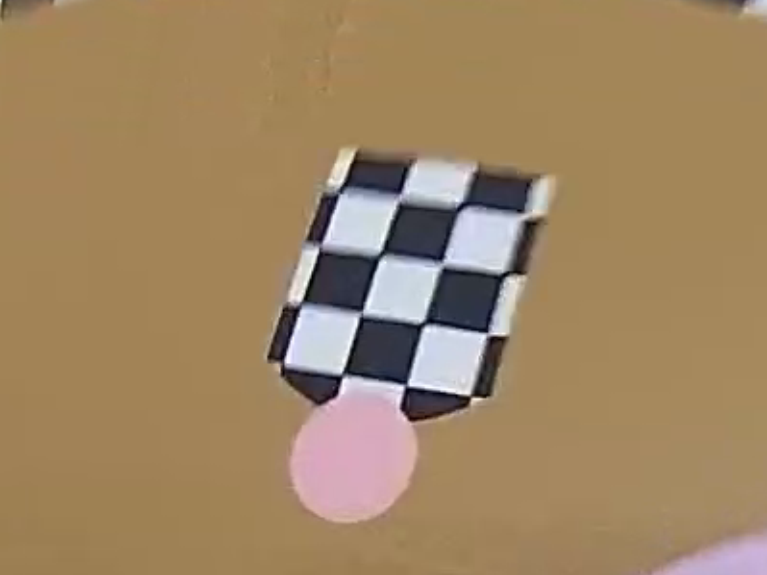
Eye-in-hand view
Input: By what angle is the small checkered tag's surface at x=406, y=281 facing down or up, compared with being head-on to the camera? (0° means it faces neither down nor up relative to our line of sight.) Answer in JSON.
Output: {"direction": "up", "degrees": 28}
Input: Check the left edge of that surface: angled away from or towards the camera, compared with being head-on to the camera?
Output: away
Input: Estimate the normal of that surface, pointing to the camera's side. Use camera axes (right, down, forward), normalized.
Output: [-0.25, -0.45, -0.85]
